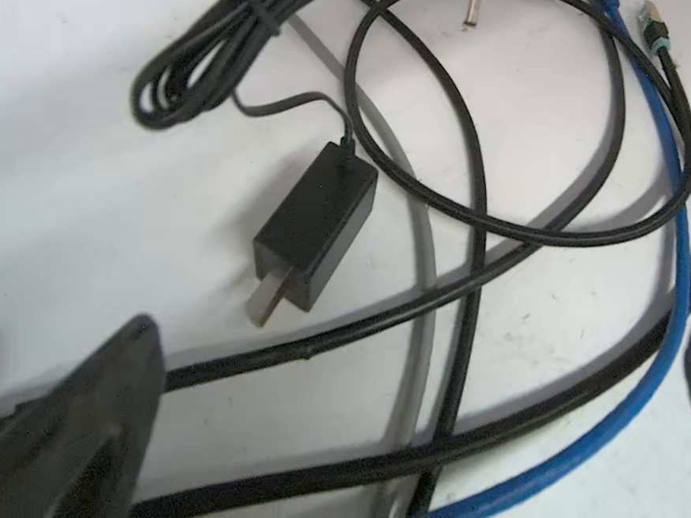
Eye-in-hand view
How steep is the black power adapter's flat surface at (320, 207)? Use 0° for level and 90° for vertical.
2°
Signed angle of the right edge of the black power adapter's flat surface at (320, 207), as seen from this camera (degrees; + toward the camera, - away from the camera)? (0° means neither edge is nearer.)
-3
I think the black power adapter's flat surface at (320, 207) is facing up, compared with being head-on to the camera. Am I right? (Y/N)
Y
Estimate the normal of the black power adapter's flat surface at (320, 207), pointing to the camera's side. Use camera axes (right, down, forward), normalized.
x=0.08, y=-0.42, z=-0.90
